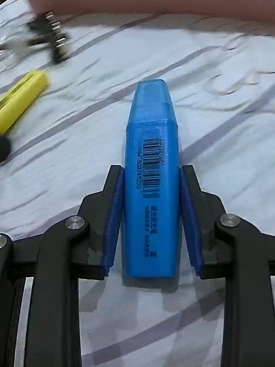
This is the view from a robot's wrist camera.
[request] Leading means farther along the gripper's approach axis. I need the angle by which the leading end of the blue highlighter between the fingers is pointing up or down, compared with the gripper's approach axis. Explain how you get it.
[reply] Ends: upper column 155, row 79; lower column 149, row 289
Axis, lower to upper (right, down, forward): (0.05, -0.96, 0.26)
Fingers: (0.04, -0.52, 0.85)
Result: 44 deg up
